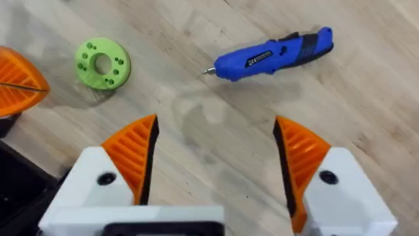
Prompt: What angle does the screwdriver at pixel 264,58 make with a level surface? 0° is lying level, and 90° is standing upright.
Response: 1 degree

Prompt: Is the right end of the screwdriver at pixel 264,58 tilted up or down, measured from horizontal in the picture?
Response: Up

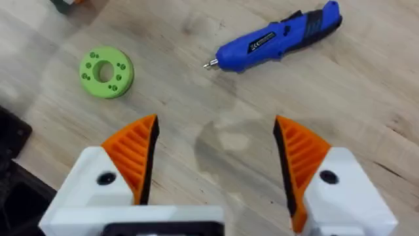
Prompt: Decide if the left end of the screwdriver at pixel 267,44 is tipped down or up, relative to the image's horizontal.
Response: Down

